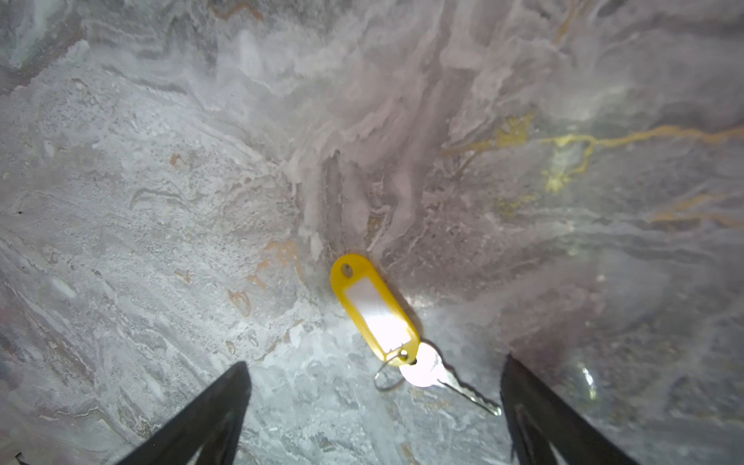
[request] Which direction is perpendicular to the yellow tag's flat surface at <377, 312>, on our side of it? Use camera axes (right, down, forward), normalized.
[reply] x=-0.35, y=0.28, z=-0.89
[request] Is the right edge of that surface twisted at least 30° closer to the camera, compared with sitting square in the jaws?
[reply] No.
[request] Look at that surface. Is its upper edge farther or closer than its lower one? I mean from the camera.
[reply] Closer.
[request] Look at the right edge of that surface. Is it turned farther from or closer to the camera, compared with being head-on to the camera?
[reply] Closer.
